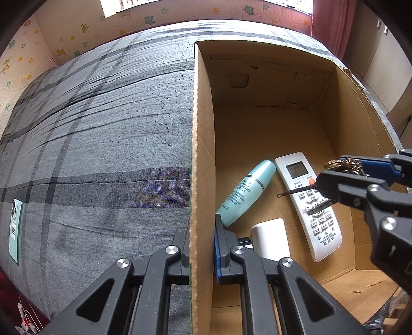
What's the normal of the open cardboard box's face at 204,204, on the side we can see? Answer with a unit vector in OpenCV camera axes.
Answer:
[0.96, -0.13, -0.25]
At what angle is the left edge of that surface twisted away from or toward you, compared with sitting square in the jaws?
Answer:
72 degrees toward me
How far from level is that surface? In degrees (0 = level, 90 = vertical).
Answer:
77 degrees
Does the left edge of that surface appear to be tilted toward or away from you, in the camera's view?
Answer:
toward me
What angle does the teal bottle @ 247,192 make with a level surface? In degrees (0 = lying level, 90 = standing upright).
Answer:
4 degrees
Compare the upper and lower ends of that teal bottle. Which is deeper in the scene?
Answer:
the upper end
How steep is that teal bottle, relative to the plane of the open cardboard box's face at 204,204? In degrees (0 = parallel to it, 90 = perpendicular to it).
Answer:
44 degrees
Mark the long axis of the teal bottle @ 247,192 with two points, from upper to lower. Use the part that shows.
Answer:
272,162 and 220,222
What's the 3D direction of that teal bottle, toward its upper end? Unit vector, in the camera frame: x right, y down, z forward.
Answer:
[0.69, -0.69, 0.23]
